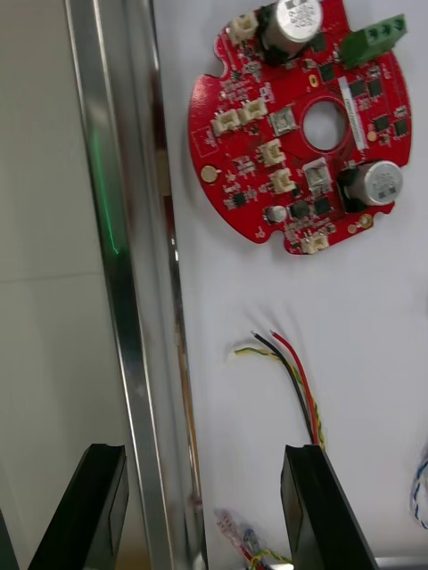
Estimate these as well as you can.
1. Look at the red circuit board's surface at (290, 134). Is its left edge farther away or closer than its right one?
Closer
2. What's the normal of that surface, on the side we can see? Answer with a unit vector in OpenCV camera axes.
[0.19, 0.21, -0.96]
